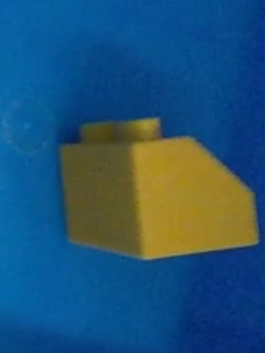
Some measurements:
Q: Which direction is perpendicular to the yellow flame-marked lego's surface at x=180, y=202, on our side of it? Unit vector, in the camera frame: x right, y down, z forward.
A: [0.59, 0.03, -0.80]
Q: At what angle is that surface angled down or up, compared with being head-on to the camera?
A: Down by 5 deg
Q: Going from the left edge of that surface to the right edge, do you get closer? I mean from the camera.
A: No
